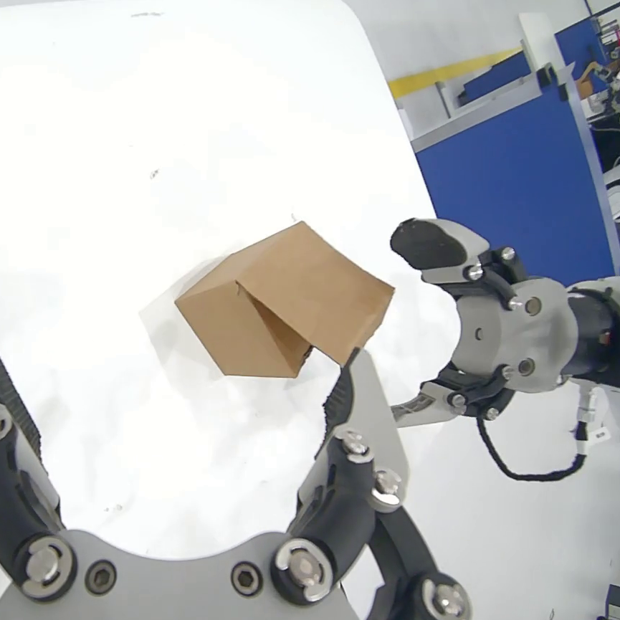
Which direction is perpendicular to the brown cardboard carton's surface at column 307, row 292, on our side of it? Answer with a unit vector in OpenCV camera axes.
(0.48, -0.54, -0.69)
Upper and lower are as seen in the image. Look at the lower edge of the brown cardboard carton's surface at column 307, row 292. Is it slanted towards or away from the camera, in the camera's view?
towards
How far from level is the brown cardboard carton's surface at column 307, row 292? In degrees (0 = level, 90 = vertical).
29°
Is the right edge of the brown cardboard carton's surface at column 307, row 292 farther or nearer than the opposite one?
farther
